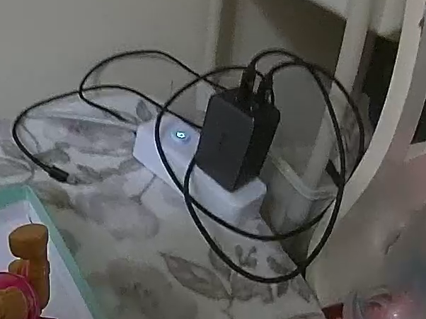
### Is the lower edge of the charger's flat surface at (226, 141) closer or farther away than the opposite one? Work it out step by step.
Normal (right, down, forward): (-0.57, 0.34, -0.75)
Result: Farther away.

